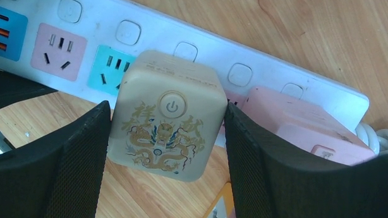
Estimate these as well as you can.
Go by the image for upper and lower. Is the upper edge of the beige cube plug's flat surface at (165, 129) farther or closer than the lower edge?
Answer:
Closer
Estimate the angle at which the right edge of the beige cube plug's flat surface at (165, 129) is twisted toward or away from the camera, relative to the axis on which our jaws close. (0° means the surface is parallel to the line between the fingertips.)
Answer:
0°
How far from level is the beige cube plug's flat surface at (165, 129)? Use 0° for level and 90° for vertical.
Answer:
3°
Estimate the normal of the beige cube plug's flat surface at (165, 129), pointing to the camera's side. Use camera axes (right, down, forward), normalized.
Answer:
[0.05, 0.37, -0.93]
